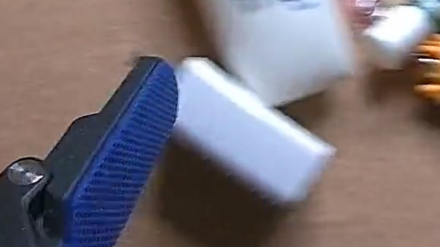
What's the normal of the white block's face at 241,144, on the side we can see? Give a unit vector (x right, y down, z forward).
(-0.02, -0.10, -0.99)
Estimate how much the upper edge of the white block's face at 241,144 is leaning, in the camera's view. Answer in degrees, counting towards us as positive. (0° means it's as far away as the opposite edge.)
-4
